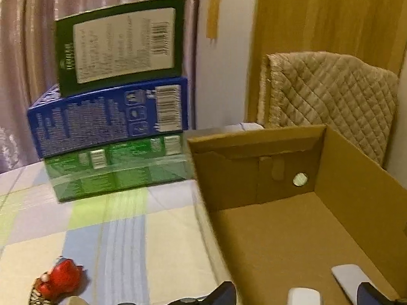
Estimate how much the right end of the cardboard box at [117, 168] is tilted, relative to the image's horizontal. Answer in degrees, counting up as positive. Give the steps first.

Ends: right [189, 156]; left [46, 183]
Result: 11

